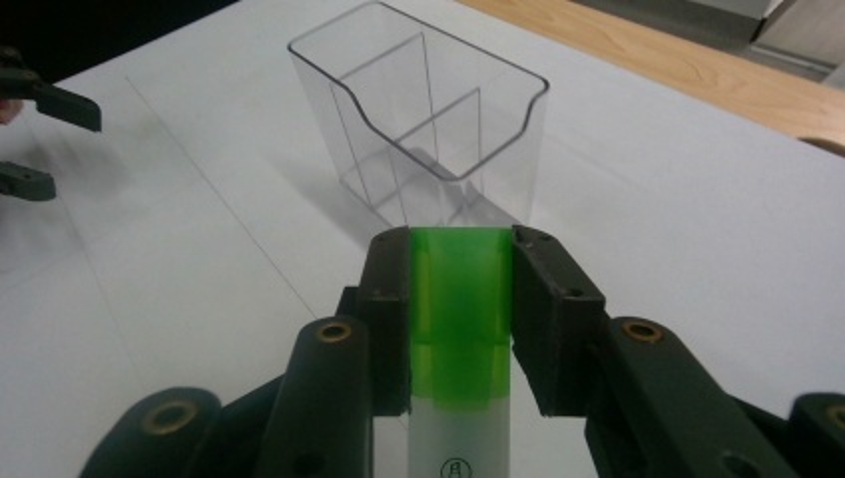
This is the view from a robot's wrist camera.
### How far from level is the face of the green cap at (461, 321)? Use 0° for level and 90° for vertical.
35 degrees

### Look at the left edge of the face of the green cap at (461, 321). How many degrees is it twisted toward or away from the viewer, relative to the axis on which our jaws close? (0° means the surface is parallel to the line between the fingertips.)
2 degrees away from the viewer

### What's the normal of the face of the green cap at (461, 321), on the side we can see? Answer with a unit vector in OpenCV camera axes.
[-0.02, -0.01, -1.00]

